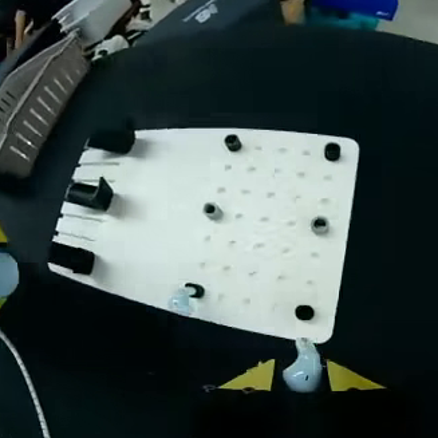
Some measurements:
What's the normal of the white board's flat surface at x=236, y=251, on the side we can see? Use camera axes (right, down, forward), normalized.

x=-0.35, y=-0.31, z=-0.88

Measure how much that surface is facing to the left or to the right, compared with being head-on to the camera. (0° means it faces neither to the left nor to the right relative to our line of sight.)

To the left by 18°.

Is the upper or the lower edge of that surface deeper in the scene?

The upper edge.

